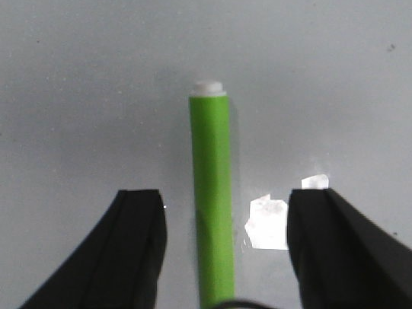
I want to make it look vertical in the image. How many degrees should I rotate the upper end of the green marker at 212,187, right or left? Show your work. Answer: Ends: upper 208,81; lower 217,308
Result: Turn it 2 degrees right
